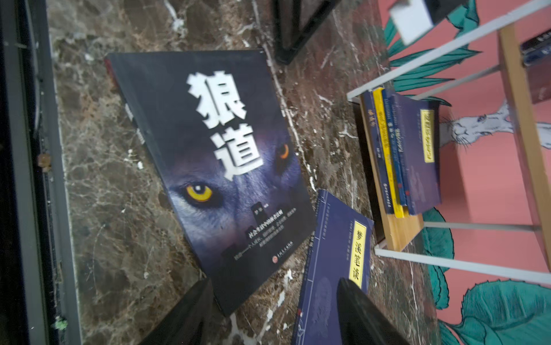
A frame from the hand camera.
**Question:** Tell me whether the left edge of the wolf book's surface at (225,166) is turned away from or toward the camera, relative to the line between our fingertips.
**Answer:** toward

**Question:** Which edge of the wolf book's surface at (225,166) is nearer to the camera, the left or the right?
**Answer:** the left edge

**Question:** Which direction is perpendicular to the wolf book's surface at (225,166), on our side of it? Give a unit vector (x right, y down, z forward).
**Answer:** (0.64, -0.15, -0.75)

